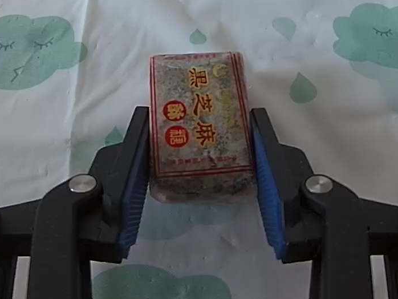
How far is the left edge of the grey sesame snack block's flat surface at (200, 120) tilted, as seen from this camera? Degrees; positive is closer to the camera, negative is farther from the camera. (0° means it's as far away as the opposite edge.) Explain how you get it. Normal (right, down, forward): x=0.02, y=-0.30, z=-0.95
Result: 2
